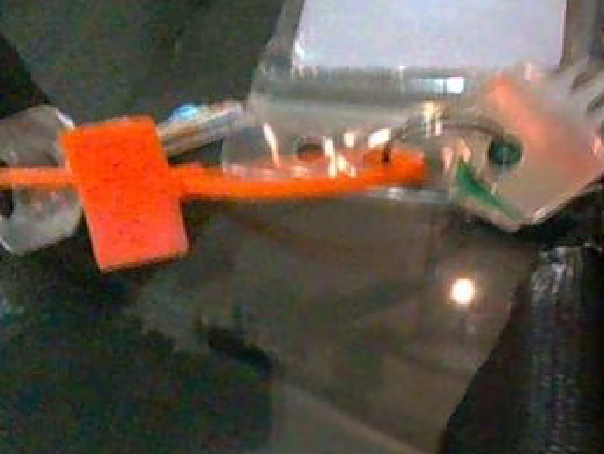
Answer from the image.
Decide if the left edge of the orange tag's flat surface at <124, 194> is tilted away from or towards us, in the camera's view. Away
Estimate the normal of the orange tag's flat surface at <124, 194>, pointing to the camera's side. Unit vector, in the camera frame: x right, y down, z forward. (-0.11, 0.07, -0.99)
